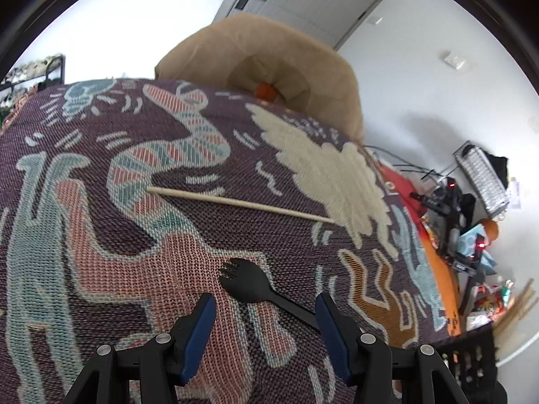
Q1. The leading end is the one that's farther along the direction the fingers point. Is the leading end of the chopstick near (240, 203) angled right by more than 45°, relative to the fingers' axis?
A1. Yes

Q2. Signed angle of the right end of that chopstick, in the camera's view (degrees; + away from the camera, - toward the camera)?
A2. 25

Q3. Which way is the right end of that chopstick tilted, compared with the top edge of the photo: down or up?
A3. Down

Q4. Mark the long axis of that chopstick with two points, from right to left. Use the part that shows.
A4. (335, 222) and (146, 189)

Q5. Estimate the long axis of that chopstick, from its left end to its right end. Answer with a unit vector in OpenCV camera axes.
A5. x=0.87, y=0.18, z=0.46

